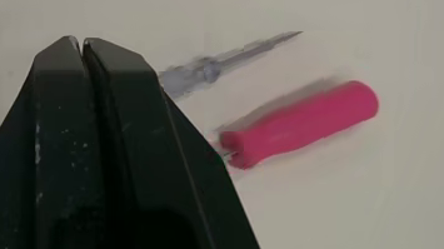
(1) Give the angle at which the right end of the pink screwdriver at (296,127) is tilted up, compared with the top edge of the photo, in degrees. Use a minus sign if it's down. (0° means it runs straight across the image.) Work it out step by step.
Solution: Ends: right (375,94); left (223,156)
Result: 22
